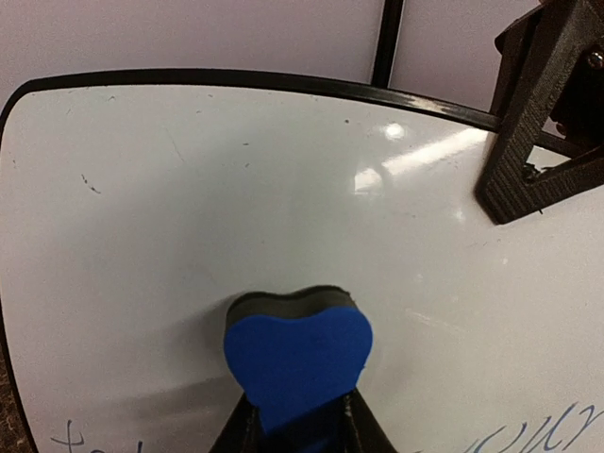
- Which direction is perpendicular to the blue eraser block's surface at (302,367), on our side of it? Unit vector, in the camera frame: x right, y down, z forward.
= [0.11, 0.08, -0.99]
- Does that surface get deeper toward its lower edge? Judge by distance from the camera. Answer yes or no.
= Yes.
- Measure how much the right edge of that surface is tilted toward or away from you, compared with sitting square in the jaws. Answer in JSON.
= {"direction": "away", "degrees": 6}
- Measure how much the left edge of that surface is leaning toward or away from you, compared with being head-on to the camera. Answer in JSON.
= {"direction": "toward", "degrees": 7}
